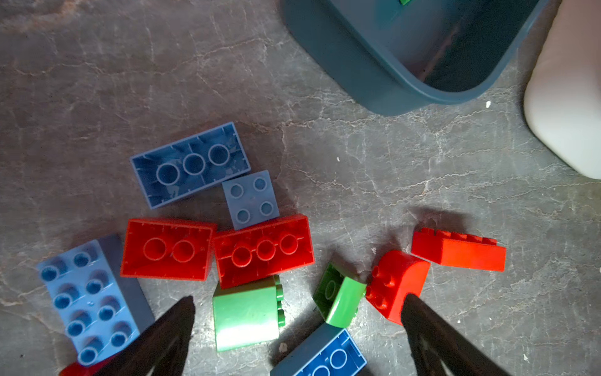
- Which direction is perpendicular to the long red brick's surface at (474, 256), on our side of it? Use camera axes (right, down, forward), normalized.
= x=0.20, y=0.02, z=-0.98
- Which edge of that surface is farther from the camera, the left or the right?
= The right edge
